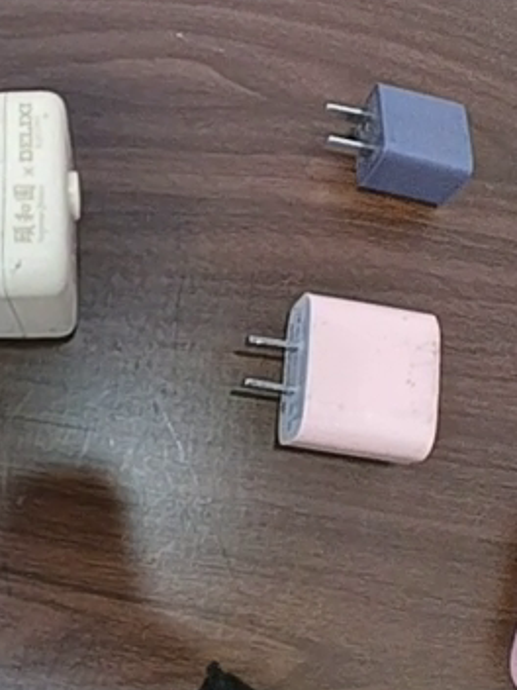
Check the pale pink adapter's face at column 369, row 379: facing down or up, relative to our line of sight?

Up.

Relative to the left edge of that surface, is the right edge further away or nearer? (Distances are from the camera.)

Further away.

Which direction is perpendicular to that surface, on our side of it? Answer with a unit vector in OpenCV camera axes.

(0.22, -0.23, -0.95)

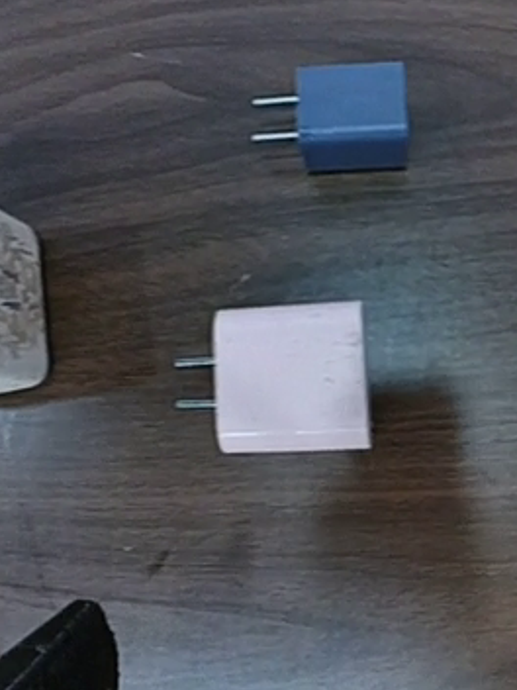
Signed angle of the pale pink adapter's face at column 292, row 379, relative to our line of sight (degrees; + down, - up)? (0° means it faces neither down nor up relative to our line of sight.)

-3

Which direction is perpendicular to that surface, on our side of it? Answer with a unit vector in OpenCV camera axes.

(-0.20, -0.10, -0.97)

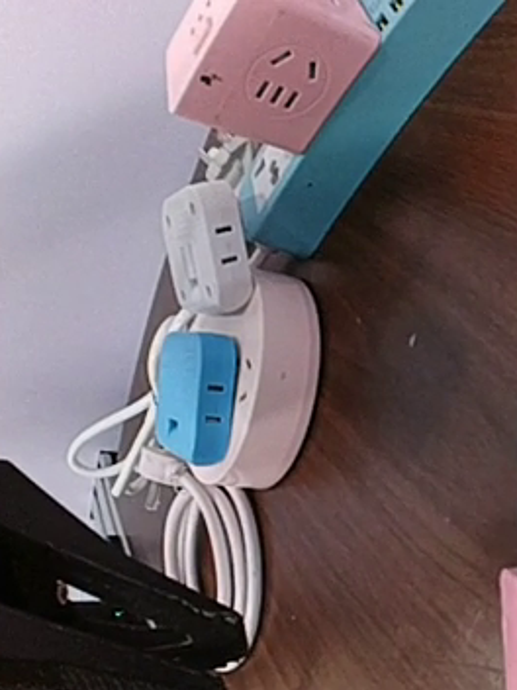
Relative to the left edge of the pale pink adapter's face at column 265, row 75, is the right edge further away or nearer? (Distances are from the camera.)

Further away.

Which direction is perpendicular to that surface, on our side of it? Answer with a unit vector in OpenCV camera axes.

(0.20, 0.75, -0.63)

